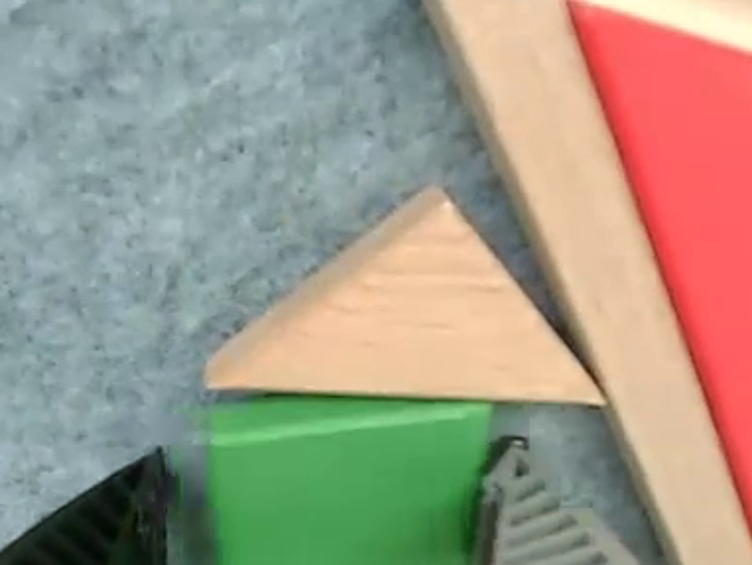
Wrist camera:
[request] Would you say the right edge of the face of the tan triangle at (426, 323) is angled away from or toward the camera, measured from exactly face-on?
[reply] away
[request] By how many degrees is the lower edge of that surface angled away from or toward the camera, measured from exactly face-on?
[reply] 27 deg away
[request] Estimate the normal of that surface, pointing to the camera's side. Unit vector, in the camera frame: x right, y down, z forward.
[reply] (0.18, 0.41, -0.90)
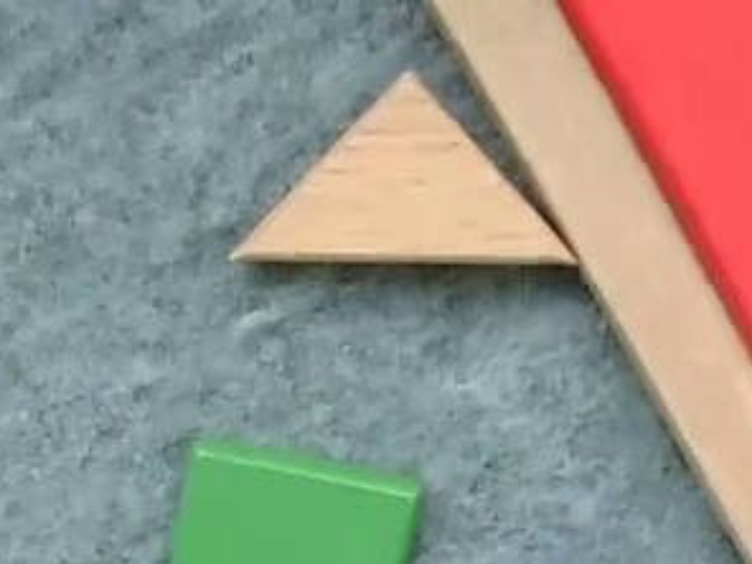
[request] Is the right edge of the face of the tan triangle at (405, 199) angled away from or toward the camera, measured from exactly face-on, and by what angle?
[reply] 2 deg away
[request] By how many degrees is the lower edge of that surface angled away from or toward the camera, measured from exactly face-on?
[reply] 1 deg away
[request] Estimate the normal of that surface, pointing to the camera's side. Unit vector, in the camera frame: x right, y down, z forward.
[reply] (0.01, 0.08, -1.00)
